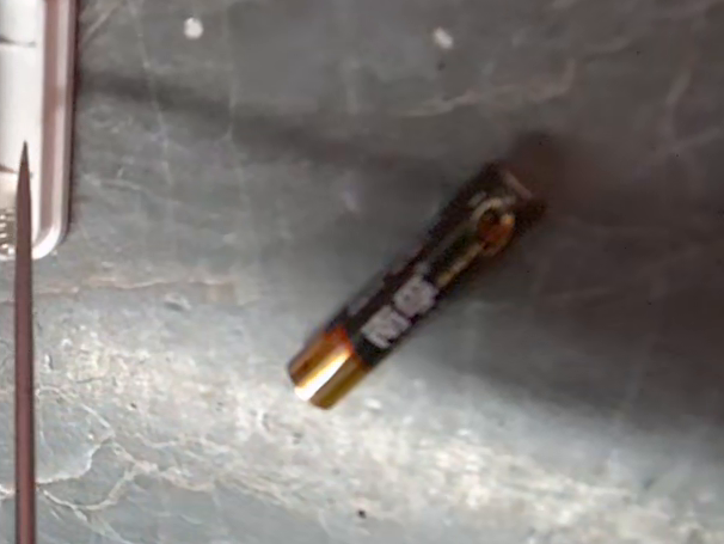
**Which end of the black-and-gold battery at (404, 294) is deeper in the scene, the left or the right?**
the left end

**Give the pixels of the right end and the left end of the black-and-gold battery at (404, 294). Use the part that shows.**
(524, 182) and (298, 393)

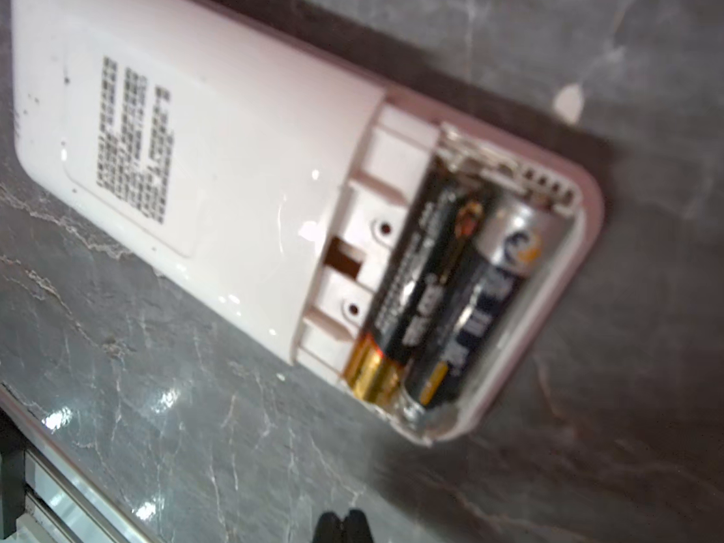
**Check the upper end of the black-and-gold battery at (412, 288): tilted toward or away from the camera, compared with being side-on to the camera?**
toward the camera

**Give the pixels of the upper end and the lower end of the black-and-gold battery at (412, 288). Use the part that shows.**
(465, 173) and (361, 399)

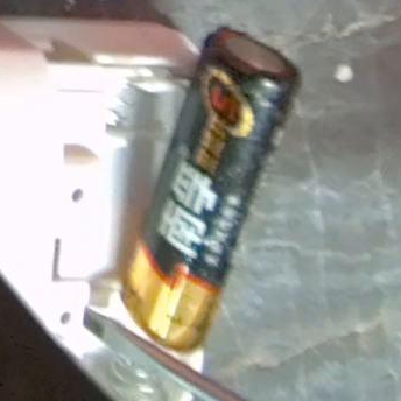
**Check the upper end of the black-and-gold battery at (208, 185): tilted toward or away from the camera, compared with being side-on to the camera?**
toward the camera

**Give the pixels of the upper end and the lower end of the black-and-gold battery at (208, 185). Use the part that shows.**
(253, 38) and (160, 341)

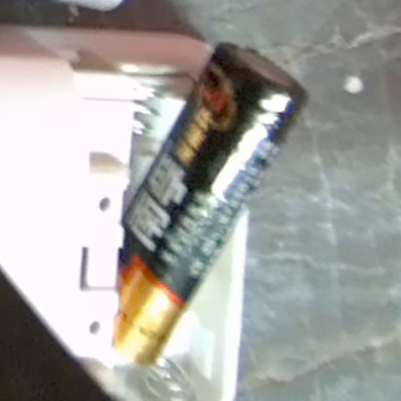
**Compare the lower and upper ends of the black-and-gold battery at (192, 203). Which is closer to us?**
the upper end

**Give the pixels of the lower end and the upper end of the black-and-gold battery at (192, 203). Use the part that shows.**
(119, 357) and (261, 55)

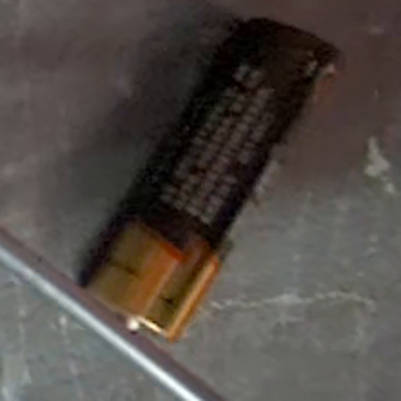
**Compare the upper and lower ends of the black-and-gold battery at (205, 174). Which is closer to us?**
the lower end

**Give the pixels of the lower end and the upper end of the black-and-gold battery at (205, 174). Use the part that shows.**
(125, 320) and (287, 24)

